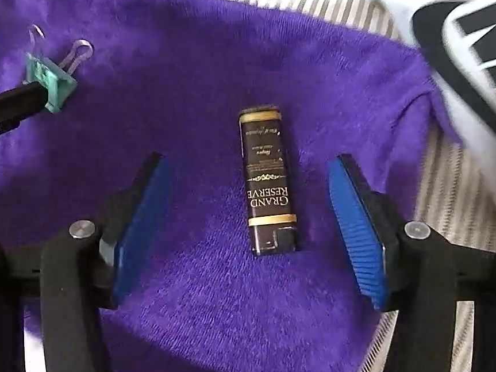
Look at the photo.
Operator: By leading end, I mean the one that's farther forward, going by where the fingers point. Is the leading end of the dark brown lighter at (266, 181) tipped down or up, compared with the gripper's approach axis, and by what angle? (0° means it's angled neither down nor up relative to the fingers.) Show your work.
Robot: Ends: upper (256, 107); lower (276, 254)
Axis, lower to upper (right, down, forward): (-0.11, -0.96, 0.24)
Fingers: (0.00, -0.55, 0.83)
Result: up by 43°
